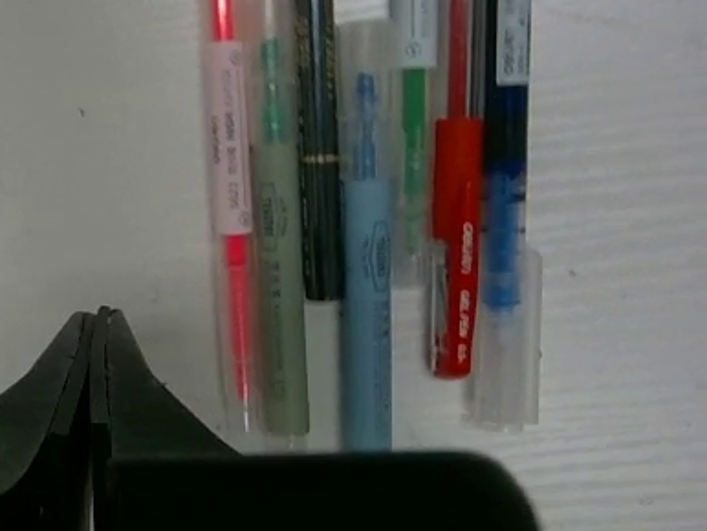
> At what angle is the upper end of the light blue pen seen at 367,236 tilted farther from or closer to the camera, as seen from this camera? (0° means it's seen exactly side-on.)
Closer by 6°
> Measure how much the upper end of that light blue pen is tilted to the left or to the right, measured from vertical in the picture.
0°
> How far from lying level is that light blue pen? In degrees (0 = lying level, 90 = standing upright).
1°
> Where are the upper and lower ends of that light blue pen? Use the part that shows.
367,21 and 367,451
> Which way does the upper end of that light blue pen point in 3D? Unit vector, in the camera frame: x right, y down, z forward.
(0.00, -0.99, -0.14)
